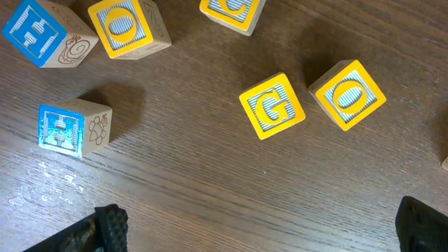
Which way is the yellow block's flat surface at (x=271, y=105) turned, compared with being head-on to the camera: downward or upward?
Down.
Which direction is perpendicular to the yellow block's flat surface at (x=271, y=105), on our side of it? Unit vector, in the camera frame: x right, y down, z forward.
[-0.18, 0.22, -0.96]
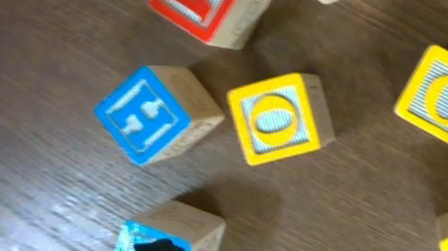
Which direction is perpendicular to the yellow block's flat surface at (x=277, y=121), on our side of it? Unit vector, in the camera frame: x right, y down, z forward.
[-0.43, 0.10, -0.90]
